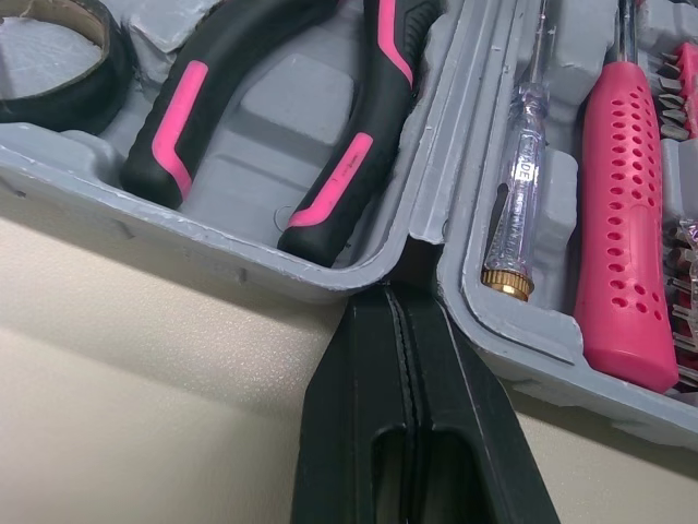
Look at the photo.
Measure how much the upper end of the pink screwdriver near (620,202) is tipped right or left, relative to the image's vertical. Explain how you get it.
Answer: Ends: upper (619,0); lower (620,387)
Result: 0 degrees
